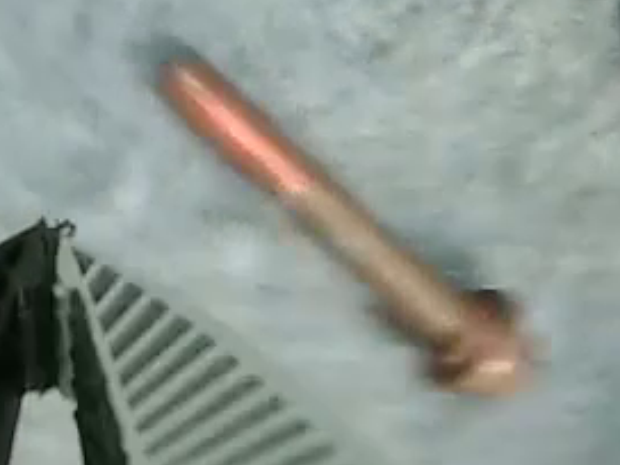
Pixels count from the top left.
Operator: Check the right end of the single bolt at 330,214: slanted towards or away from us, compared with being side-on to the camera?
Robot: away
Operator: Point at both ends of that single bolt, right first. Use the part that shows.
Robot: 516,386 and 164,59
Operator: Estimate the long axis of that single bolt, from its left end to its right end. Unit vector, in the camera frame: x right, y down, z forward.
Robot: [0.69, 0.63, 0.36]
